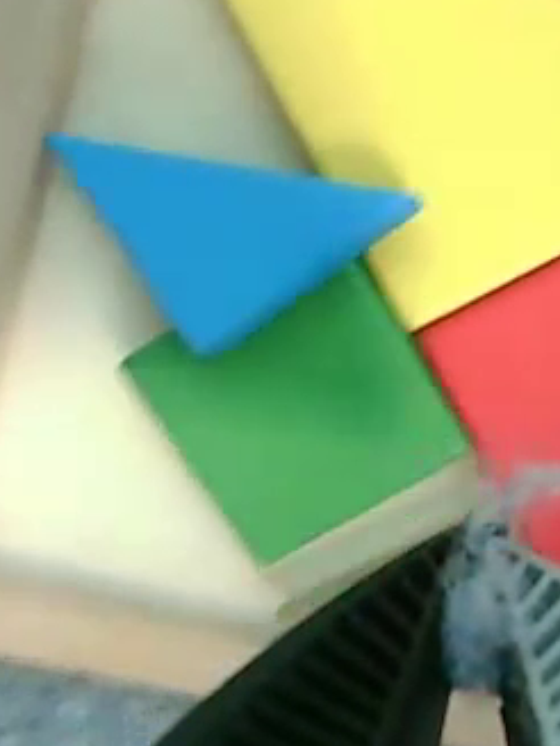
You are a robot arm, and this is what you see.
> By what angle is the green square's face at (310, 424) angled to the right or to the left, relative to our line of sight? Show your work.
Normal (right, down, forward): x=-0.07, y=0.22, z=-0.97
Result: To the left by 2°
